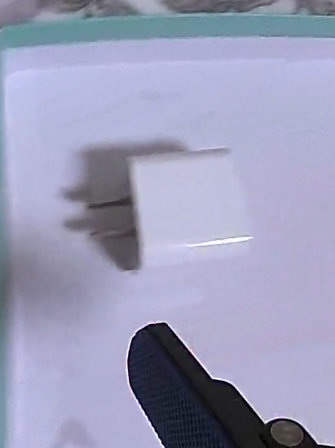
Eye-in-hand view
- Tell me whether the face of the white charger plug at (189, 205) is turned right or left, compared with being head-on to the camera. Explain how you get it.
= Normal (right, down, forward): x=0.23, y=-0.29, z=-0.93
Result: Right
